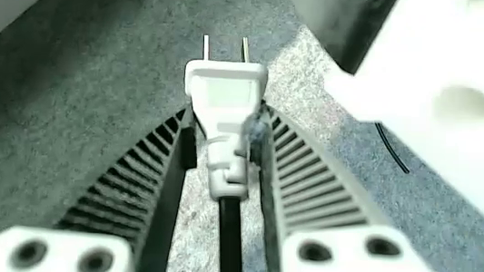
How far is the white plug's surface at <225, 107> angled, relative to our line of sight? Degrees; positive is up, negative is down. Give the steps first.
Normal (right, down, forward): (-0.02, -0.38, -0.92)
Result: 26
